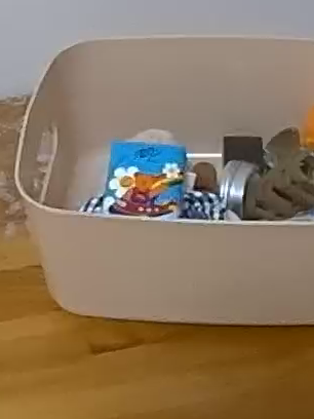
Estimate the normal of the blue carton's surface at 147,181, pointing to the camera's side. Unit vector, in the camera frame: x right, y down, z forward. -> x=-0.02, y=-0.45, z=-0.89
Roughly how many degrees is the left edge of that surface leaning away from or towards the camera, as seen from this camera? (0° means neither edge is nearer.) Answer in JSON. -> {"direction": "away", "degrees": 2}
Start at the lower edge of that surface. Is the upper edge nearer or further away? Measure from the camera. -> further away
